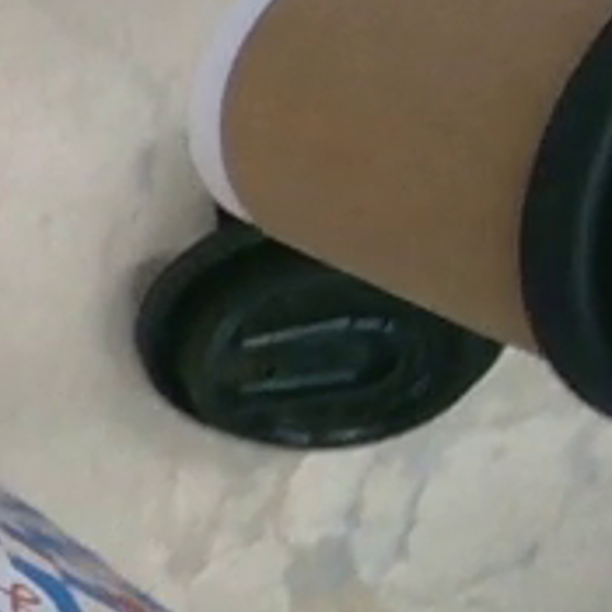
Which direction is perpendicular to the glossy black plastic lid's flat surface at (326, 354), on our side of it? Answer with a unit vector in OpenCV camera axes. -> x=0.45, y=0.49, z=-0.75
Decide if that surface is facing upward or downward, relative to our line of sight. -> Down
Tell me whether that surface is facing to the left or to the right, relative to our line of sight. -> Right
